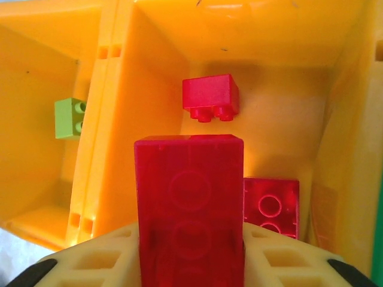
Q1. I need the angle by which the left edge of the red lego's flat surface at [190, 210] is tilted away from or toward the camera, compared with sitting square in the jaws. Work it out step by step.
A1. Normal (right, down, forward): (-0.04, 0.13, -0.99)
Line between the fingertips: (1.00, 0.00, 0.00)
Result: 3 deg away

